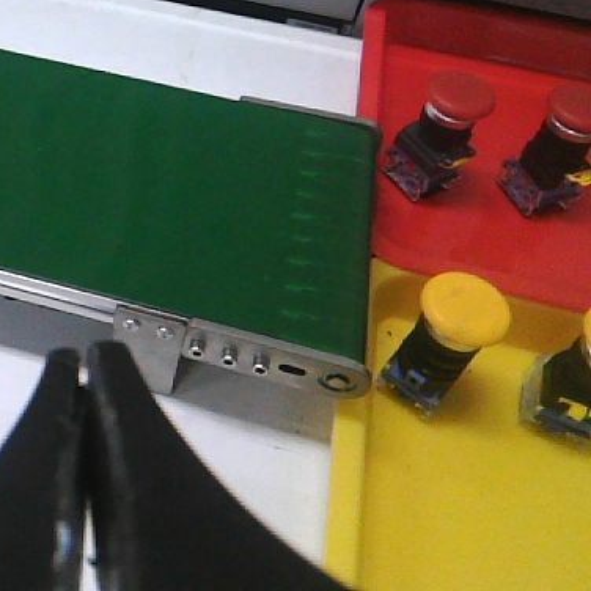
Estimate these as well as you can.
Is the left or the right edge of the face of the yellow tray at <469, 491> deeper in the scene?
The right edge.
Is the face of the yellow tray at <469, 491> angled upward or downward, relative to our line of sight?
Upward.
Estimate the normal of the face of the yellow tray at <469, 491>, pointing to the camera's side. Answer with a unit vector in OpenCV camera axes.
x=0.23, y=-0.57, z=-0.79
